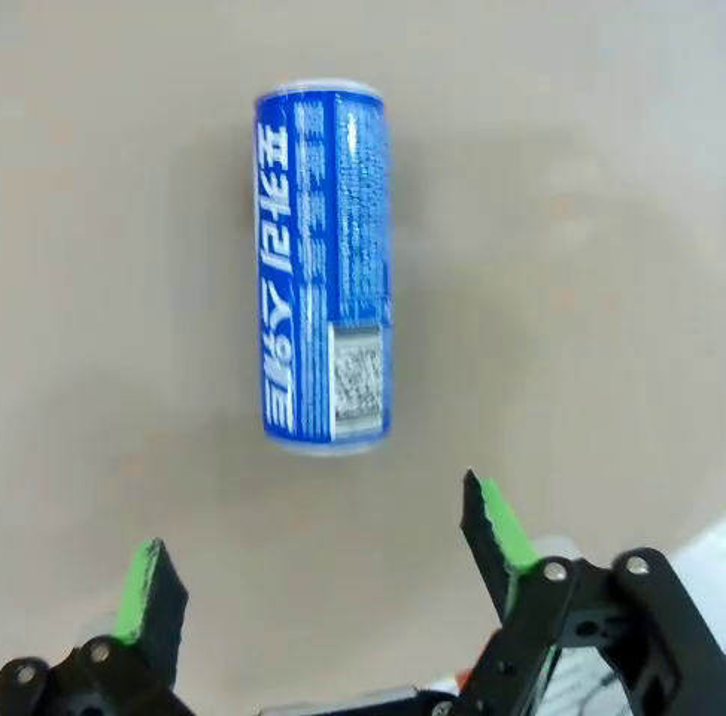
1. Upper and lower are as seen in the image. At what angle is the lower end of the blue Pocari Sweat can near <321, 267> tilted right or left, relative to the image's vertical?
2 degrees right.
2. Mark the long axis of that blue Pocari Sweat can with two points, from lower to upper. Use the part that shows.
<327, 454> and <313, 80>
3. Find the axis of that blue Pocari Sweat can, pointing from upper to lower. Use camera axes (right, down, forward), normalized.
(0.02, 0.99, 0.16)
